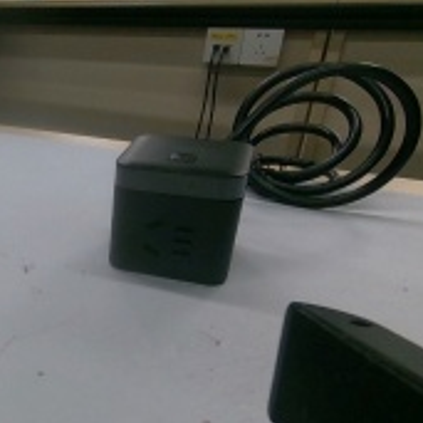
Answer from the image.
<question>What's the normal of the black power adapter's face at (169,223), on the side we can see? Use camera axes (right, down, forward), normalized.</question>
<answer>[-0.09, 0.35, -0.93]</answer>
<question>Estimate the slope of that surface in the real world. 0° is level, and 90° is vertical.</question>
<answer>89 degrees</answer>
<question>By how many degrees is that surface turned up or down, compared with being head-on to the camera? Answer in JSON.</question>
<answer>{"direction": "down", "degrees": 22}</answer>
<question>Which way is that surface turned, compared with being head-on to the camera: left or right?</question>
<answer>left</answer>
